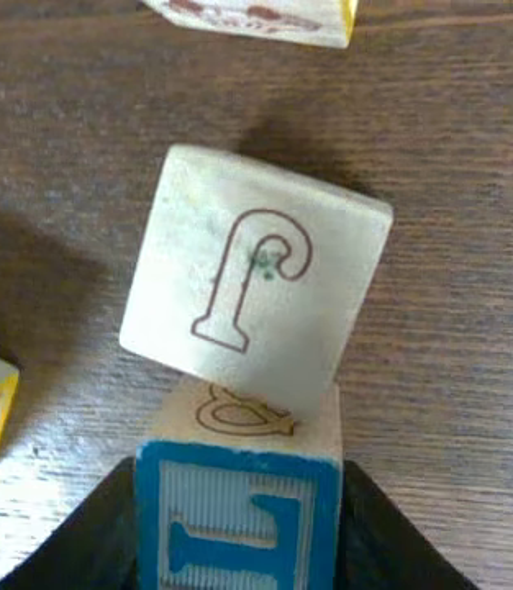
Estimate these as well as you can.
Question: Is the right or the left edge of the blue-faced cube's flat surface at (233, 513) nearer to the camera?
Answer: right

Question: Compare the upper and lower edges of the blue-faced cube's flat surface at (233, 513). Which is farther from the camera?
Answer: lower

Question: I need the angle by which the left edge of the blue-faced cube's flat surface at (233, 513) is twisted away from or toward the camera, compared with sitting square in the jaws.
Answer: away by 7 degrees

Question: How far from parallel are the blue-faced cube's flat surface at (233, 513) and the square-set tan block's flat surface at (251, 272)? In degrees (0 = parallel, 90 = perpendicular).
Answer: 7 degrees

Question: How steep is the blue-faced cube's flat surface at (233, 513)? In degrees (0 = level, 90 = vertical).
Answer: 6 degrees

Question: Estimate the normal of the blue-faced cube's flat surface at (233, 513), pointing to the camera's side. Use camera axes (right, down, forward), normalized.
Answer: x=-0.10, y=0.18, z=-0.98

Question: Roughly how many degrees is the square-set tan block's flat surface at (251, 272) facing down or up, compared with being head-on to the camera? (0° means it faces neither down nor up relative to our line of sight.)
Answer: down by 11 degrees

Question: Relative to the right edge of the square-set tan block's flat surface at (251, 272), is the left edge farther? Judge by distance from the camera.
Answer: yep

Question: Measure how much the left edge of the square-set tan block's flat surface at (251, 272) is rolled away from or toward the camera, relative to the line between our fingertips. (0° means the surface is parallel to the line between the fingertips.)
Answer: away by 14 degrees

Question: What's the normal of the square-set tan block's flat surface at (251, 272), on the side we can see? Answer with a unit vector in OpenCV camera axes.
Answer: x=-0.21, y=0.23, z=-0.95

